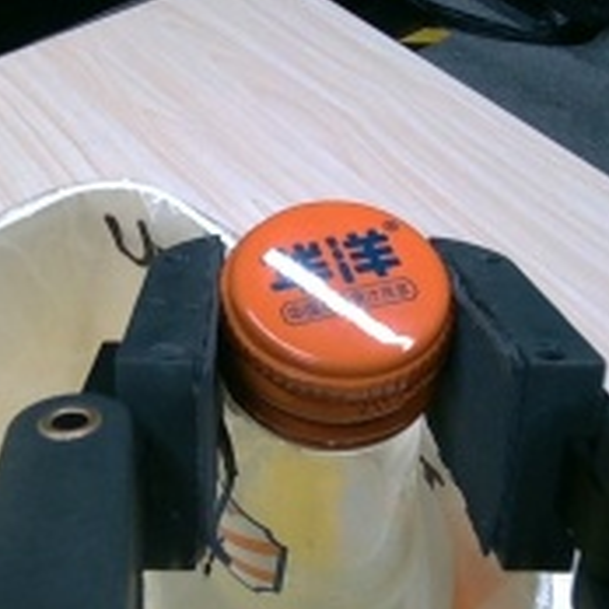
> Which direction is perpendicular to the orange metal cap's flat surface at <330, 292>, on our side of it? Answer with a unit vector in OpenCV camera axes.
(0.06, -0.62, -0.78)
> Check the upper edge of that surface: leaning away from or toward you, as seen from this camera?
away from me
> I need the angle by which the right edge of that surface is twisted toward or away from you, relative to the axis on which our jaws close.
0 degrees
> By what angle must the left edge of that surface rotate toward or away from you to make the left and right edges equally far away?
turn it 6 degrees away from me
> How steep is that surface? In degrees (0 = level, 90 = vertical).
2 degrees
